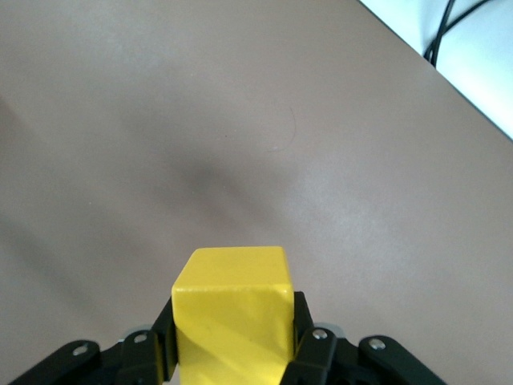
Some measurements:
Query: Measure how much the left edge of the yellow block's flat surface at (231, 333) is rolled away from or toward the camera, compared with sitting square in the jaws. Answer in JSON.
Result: {"direction": "away", "degrees": 2}
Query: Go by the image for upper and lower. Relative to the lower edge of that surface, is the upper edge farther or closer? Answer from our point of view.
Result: closer
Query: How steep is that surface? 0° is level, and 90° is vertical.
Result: 7°
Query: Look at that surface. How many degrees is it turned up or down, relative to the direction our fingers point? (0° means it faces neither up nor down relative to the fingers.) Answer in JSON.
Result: {"direction": "down", "degrees": 1}
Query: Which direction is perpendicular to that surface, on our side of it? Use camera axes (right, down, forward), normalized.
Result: [-0.04, 0.13, -0.99]
